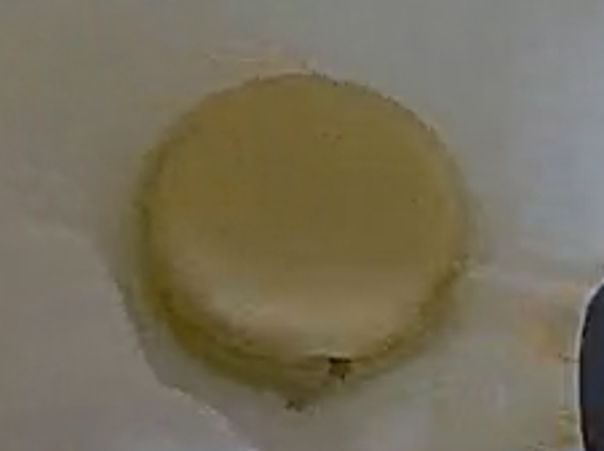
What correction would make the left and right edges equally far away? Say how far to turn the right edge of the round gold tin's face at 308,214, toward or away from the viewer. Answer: Turn it 2° toward the viewer
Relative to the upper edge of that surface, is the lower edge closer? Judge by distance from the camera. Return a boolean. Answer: True
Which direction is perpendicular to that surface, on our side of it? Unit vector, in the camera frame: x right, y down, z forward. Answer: [0.03, -0.45, -0.89]
